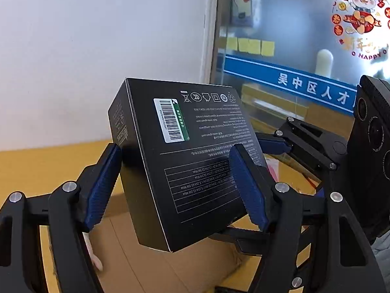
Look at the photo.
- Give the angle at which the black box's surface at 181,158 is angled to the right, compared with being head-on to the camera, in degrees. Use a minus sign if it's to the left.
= 33
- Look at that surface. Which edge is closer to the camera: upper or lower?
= lower
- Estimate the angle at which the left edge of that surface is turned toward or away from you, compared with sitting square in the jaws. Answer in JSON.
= {"direction": "toward", "degrees": 30}
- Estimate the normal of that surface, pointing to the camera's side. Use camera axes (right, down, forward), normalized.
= [0.58, -0.28, -0.76]
